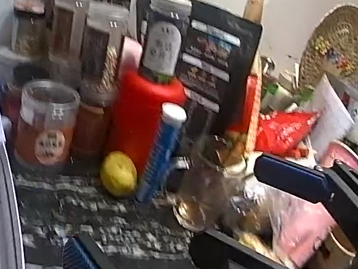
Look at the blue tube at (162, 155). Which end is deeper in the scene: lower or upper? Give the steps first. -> Ends: lower (144, 204); upper (176, 104)
Axis, upper to lower (right, down, forward): [-0.29, 0.86, 0.41]
Result: lower
